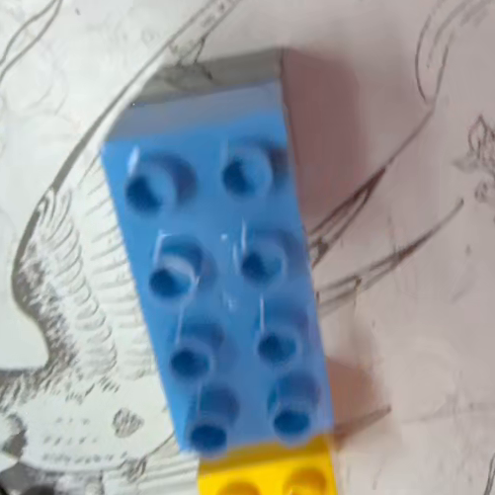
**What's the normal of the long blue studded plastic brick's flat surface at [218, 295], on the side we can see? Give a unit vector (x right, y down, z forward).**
[0.01, 0.44, -0.90]

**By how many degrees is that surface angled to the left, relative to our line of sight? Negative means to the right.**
2

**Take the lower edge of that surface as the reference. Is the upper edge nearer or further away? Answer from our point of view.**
Nearer

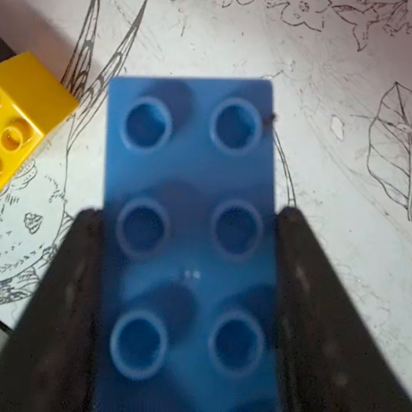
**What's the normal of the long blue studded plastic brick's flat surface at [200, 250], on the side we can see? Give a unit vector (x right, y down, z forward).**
[0.05, 0.18, -0.98]

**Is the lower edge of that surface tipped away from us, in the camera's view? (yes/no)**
Yes

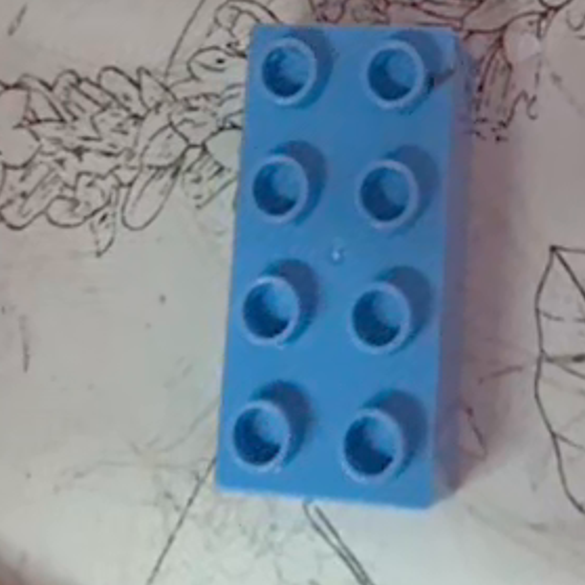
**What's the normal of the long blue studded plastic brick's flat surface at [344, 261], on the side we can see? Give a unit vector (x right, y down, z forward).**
[-0.31, -0.04, -0.95]

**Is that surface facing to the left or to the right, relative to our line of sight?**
Left

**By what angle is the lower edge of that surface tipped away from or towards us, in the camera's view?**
4° towards

